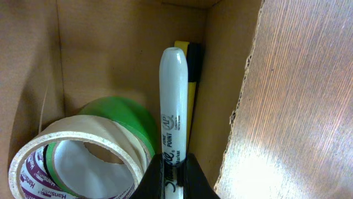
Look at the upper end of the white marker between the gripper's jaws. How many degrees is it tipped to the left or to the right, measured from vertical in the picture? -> 0 degrees
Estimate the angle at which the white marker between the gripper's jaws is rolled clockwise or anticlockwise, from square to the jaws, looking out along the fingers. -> 0 degrees
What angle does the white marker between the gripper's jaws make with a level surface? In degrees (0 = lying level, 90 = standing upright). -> 5 degrees
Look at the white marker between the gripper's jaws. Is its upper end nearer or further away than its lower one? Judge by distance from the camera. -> nearer
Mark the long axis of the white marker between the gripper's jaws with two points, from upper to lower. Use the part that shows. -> [174, 47] and [173, 198]
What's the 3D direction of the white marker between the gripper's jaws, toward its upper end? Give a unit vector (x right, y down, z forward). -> (0.01, -0.97, -0.24)
